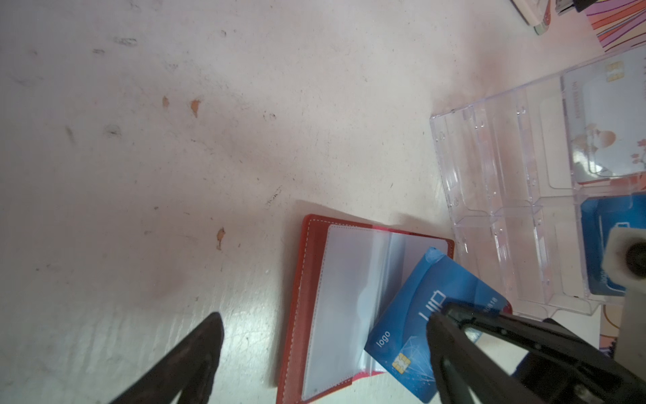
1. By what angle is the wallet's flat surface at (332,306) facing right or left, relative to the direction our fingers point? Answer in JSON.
{"direction": "right", "degrees": 36}
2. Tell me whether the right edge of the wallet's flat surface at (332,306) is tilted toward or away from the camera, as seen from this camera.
away
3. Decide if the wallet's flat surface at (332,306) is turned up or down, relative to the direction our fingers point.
up
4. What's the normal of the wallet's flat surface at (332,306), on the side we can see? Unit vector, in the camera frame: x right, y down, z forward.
x=0.55, y=0.05, z=-0.83
